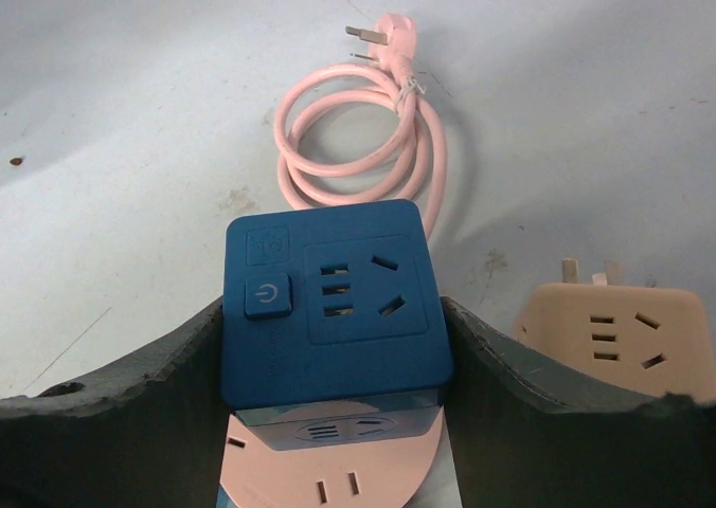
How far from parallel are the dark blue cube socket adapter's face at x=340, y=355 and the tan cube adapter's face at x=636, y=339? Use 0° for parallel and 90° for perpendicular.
4 degrees
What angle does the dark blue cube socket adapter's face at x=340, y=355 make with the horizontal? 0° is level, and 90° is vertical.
6 degrees
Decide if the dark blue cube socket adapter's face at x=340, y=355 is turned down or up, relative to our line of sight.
up
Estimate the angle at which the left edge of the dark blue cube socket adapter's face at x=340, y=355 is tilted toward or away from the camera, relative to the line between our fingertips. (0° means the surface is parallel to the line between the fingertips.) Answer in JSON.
{"direction": "away", "degrees": 4}
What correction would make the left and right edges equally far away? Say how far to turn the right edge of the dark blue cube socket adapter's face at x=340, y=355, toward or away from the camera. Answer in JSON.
{"turn": "away", "degrees": 5}
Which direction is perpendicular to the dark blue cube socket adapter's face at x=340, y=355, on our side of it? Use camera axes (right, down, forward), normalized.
(-0.05, -0.48, -0.87)
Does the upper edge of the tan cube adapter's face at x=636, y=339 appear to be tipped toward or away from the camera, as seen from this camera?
away
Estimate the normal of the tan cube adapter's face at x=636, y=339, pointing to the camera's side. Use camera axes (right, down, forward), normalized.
(-0.10, -0.44, -0.89)
